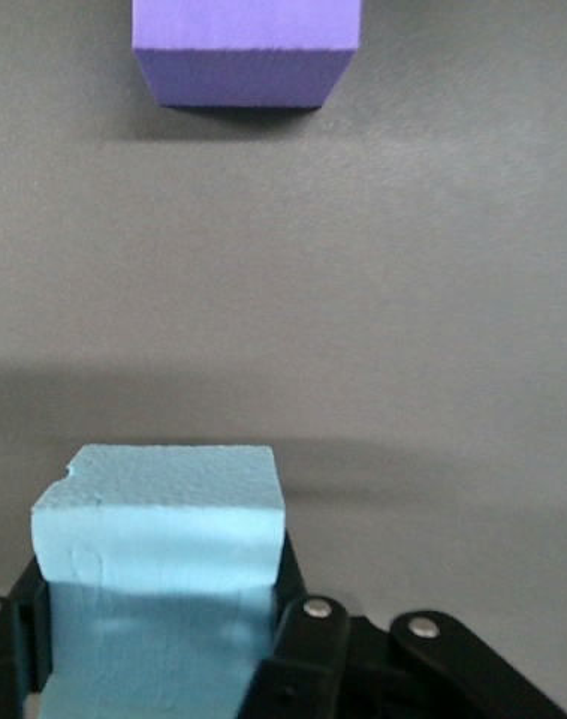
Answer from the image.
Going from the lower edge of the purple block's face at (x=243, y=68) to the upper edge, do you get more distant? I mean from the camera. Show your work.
Normal (right, down, forward): x=-0.04, y=0.99, z=0.14
Result: Nope
